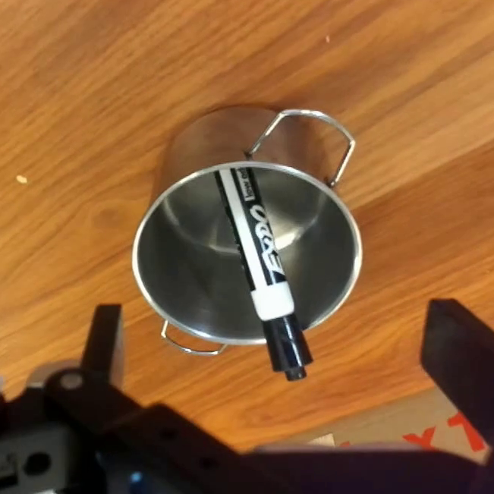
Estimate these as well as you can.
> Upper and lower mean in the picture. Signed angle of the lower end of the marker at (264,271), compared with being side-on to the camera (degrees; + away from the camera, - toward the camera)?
-1
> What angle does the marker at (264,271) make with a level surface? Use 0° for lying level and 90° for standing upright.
37°
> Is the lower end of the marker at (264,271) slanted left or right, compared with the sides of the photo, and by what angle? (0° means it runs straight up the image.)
right by 17°
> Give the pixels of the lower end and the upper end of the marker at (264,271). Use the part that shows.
(297,380) and (232,166)
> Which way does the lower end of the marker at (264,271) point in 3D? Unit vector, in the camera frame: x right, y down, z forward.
[0.29, 0.96, -0.07]
